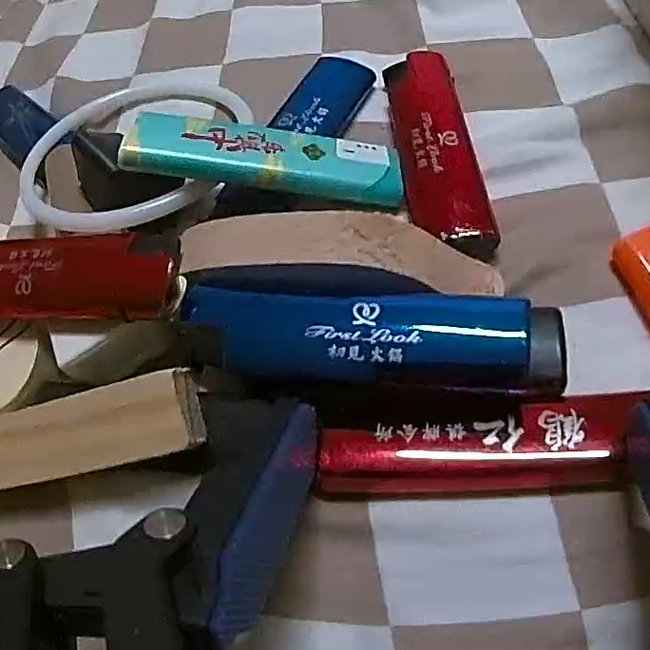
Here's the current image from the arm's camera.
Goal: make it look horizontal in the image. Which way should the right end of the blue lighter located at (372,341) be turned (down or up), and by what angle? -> turn it up by 3°
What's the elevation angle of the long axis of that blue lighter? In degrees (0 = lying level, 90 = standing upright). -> 0°
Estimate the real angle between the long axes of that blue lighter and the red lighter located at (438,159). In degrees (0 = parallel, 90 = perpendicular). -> 75°
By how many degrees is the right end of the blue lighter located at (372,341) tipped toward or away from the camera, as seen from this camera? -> toward by 9°
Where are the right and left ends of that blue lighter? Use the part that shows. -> (567,347) and (177,327)
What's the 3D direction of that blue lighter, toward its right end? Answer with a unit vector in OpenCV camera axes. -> [0.97, 0.05, -0.23]
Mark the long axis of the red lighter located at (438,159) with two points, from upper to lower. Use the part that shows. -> (407,54) and (469,265)
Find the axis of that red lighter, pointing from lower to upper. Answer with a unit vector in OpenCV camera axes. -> [-0.12, -0.88, 0.47]
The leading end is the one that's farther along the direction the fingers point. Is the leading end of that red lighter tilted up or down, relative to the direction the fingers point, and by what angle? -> up by 42°
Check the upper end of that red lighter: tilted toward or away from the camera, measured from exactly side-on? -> away
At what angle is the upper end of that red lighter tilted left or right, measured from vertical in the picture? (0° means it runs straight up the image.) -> left by 16°
